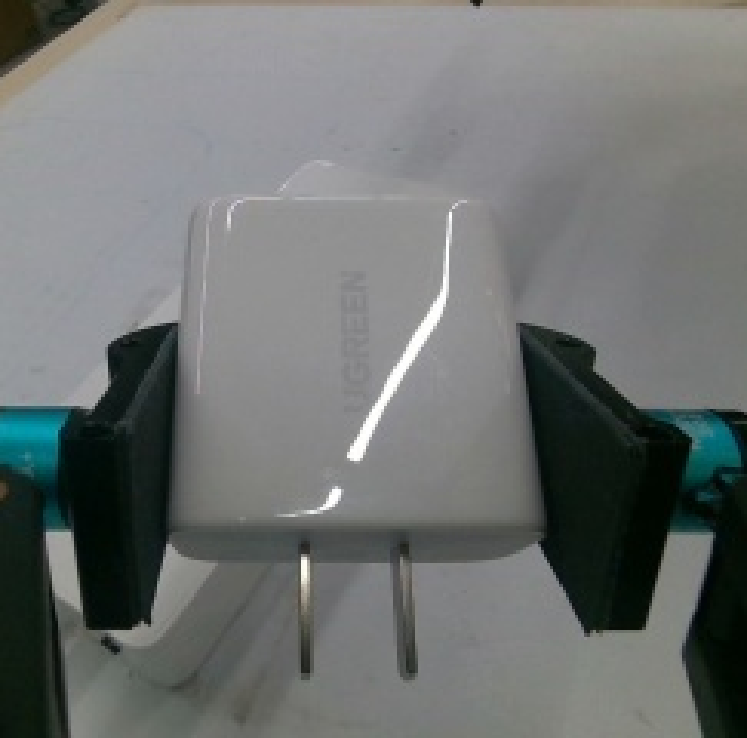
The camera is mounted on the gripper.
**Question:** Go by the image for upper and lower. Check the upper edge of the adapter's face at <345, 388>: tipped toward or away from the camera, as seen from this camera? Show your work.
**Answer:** Normal (right, down, forward): [0.10, -0.42, -0.90]
Result: away from the camera

